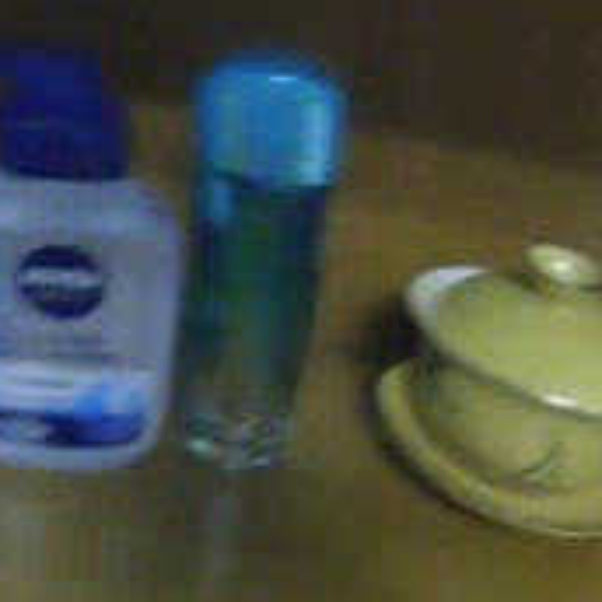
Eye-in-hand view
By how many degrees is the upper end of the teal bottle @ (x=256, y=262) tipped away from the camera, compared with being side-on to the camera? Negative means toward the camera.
-34
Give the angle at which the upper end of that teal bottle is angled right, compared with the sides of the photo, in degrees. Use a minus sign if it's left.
5
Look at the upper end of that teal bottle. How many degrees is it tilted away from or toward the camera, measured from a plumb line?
4° toward
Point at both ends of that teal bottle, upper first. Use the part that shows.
(x=265, y=53) and (x=225, y=472)
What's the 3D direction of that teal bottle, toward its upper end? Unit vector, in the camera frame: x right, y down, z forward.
[0.16, -0.82, -0.55]
